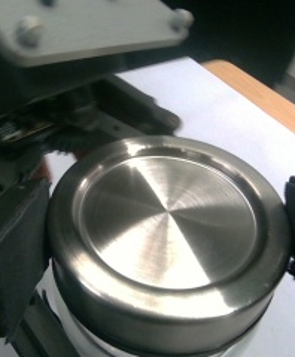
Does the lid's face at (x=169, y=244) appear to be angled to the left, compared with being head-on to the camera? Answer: Nope
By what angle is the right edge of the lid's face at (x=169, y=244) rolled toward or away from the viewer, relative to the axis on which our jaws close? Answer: Away from the viewer by 3°
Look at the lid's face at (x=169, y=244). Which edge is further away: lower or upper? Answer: The upper edge
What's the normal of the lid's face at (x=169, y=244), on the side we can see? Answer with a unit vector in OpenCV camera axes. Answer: x=0.09, y=-0.65, z=-0.75
